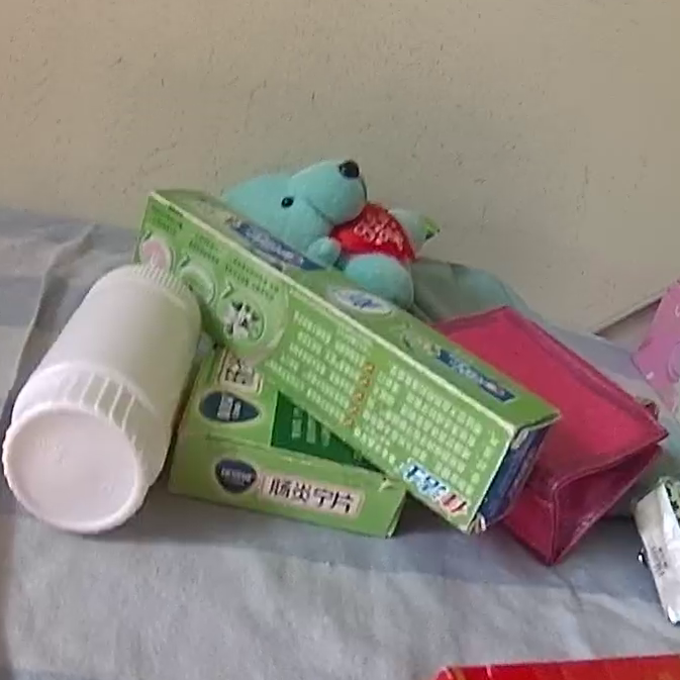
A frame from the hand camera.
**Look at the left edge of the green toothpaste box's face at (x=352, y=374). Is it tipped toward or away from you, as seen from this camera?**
away from me

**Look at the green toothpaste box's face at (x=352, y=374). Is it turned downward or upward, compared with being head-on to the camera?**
downward

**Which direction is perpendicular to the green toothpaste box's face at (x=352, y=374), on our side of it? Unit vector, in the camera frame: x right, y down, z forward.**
[-0.66, 0.08, -0.75]

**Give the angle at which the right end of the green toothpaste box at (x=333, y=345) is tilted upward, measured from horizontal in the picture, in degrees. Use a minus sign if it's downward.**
-37

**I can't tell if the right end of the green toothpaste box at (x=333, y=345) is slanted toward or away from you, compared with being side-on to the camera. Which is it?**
toward me

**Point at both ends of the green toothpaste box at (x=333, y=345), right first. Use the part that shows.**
(x=522, y=488) and (x=144, y=206)

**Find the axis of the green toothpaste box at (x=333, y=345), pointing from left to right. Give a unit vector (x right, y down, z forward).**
[0.68, 0.50, -0.54]

